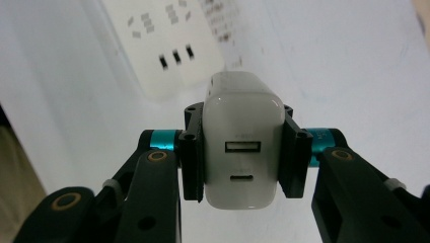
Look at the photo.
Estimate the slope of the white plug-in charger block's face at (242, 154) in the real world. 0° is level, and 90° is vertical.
20 deg
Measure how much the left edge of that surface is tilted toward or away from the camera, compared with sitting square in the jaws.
1 deg toward the camera
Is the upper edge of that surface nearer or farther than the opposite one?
Nearer
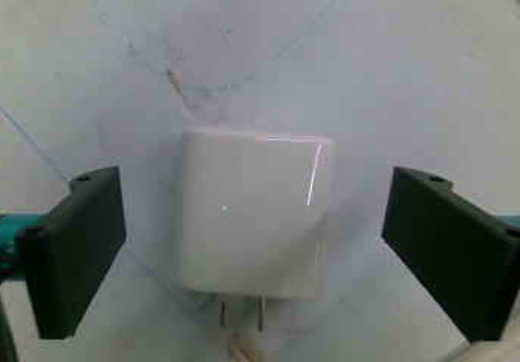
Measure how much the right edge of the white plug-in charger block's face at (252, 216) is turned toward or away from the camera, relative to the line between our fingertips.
2 deg toward the camera
